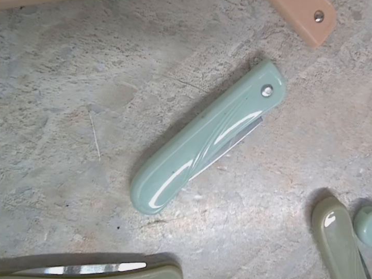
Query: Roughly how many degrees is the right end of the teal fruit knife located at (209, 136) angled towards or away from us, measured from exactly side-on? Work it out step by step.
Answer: Ends: right (280, 73); left (132, 204)
Axis, left to right (right, down, forward): x=0.77, y=-0.63, z=-0.08
Result: 2° towards
